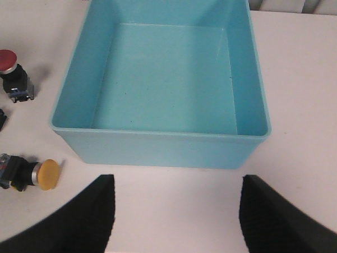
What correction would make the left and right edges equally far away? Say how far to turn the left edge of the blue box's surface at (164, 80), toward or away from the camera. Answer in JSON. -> {"turn": "toward", "degrees": 1}
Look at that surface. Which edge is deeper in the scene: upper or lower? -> the upper edge
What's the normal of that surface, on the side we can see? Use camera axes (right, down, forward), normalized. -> x=-0.01, y=-0.53, z=-0.85
